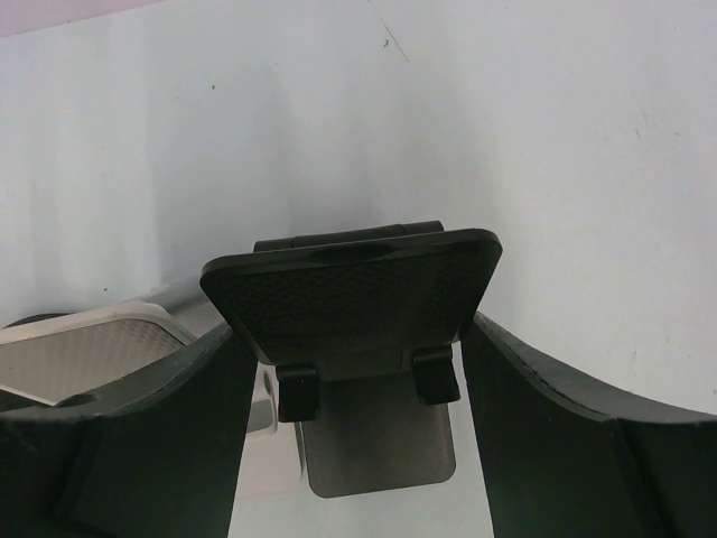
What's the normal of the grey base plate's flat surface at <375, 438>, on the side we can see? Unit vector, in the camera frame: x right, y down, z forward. (-0.05, -0.07, -1.00)
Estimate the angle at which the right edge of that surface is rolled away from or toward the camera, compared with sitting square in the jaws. 2 deg toward the camera
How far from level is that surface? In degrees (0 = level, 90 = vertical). 5 deg
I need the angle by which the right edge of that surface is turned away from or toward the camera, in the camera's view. 1 deg toward the camera
